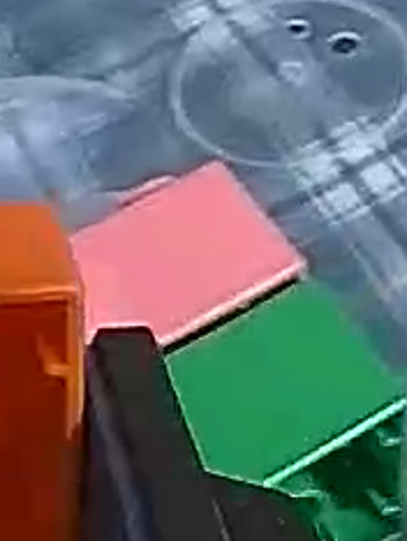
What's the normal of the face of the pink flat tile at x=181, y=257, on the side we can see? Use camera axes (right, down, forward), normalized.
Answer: x=-0.10, y=-0.61, z=-0.79
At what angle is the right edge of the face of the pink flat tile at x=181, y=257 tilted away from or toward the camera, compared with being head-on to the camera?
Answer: Toward by 8 degrees
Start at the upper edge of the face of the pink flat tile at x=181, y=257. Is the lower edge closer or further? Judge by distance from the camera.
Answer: Closer
